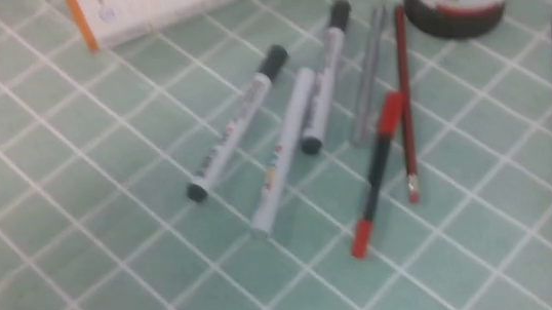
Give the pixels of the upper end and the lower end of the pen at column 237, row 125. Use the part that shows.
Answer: column 282, row 47 and column 193, row 200
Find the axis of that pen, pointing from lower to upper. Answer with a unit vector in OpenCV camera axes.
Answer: (0.40, -0.74, 0.54)
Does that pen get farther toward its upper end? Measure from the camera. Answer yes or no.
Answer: yes
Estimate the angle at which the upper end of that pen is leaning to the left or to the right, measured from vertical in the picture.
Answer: to the right by 30 degrees
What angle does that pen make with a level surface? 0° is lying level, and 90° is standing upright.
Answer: 1 degree
